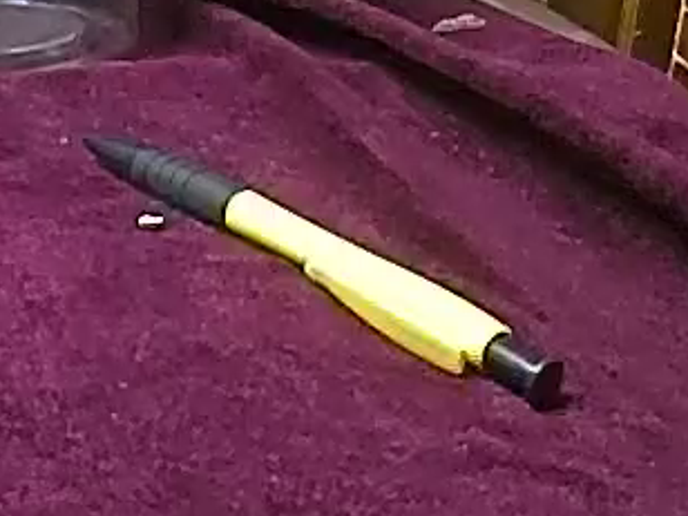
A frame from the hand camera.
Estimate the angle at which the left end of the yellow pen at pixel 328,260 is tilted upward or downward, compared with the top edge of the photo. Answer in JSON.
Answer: {"direction": "up", "degrees": 29}
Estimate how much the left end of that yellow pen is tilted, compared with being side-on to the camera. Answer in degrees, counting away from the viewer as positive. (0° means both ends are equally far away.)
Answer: 41
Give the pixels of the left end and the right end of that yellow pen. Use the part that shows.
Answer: 87,140 and 561,397
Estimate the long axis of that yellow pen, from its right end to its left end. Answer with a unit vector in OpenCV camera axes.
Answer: [-0.68, -0.38, 0.63]
